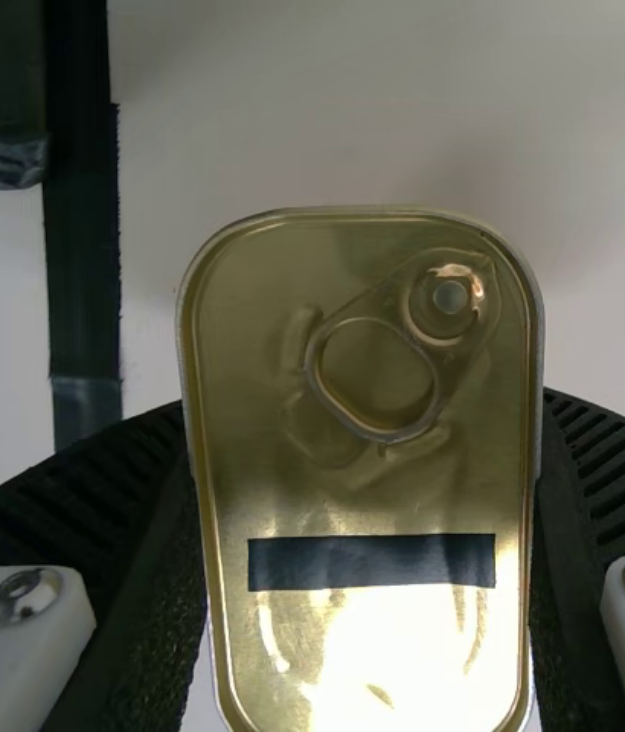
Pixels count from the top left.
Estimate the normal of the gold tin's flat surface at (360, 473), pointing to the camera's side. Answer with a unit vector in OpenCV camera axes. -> x=-0.15, y=0.14, z=-0.98
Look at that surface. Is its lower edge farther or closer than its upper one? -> farther
